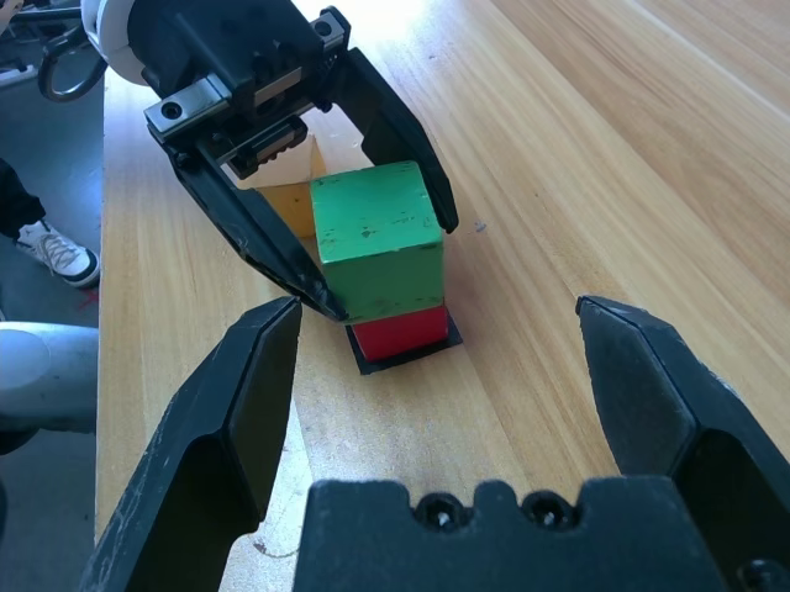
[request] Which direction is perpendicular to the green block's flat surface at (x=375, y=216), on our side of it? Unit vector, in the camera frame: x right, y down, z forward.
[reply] (-0.07, -0.53, -0.85)
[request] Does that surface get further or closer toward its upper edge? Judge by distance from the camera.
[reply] further
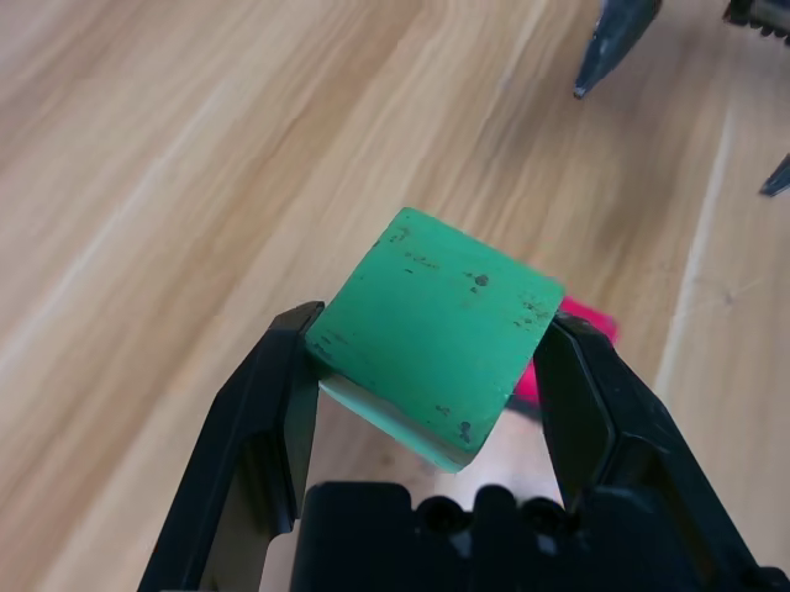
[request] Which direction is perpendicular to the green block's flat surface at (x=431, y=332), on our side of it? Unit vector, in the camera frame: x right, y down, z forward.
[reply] (0.01, -0.46, -0.89)
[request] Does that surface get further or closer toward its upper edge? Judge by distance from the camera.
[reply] further
